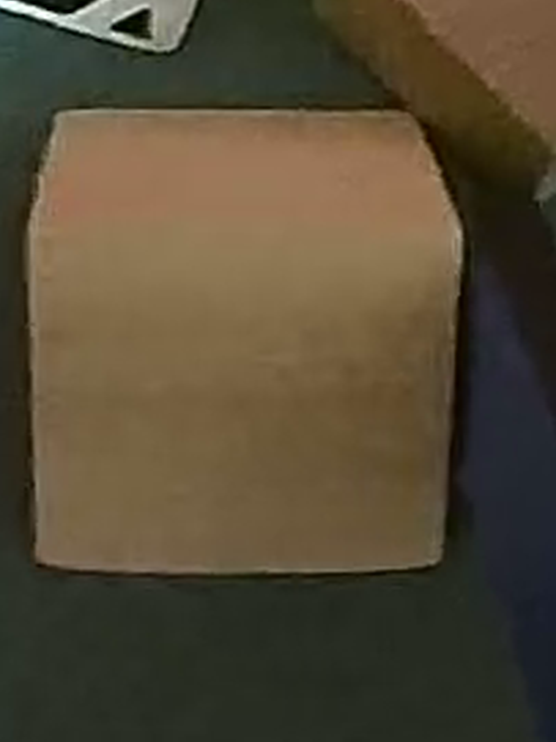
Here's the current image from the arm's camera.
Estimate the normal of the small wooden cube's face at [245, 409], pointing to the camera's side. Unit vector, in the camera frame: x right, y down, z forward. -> x=-0.01, y=0.46, z=-0.89
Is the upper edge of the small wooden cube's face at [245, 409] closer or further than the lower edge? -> Closer.
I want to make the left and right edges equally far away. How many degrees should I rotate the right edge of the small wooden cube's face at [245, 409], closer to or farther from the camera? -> Turn it farther from the camera by 2 degrees.
